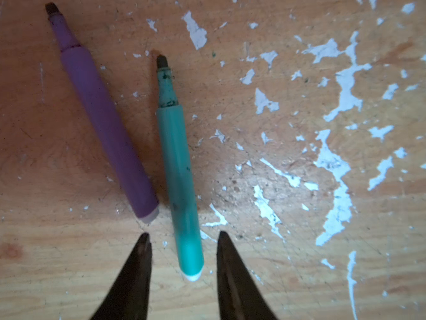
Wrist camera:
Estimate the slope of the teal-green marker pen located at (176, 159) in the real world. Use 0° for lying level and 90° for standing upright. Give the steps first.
Ends: lower (195, 281); upper (160, 55)
Axis, upper to lower (right, down, forward): x=0.13, y=0.95, z=0.27
Up: x=0.15, y=0.29, z=-0.94
Result: 2 degrees
